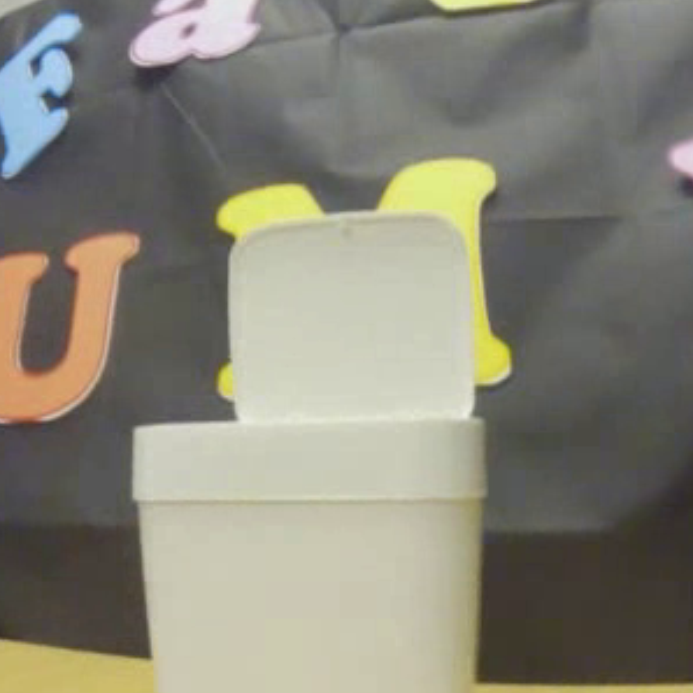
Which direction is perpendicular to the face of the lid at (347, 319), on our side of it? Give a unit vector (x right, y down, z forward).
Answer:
x=-0.24, y=-0.11, z=-0.96
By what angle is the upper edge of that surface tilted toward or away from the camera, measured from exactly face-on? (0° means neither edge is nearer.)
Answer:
9° away from the camera
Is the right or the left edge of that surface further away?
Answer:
the left edge
